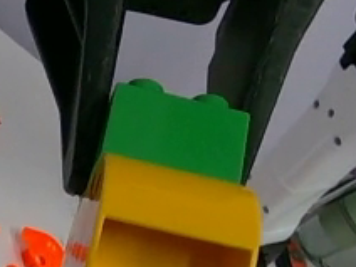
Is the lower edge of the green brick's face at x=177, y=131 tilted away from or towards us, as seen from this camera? towards us
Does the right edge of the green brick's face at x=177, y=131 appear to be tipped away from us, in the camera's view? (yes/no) yes
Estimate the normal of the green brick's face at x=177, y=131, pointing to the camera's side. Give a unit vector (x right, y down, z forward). x=0.28, y=-0.33, z=-0.90
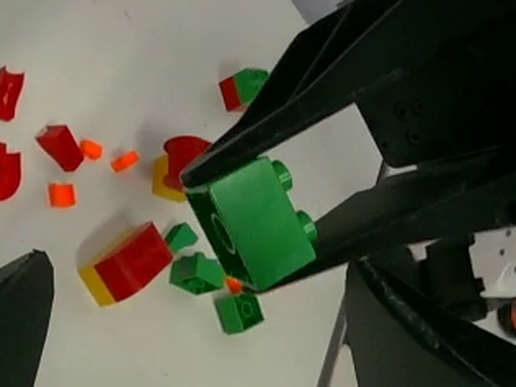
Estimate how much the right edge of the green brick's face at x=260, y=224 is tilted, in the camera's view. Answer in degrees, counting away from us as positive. 18
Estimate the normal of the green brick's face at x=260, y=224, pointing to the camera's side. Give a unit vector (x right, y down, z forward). x=0.30, y=0.01, z=-0.95
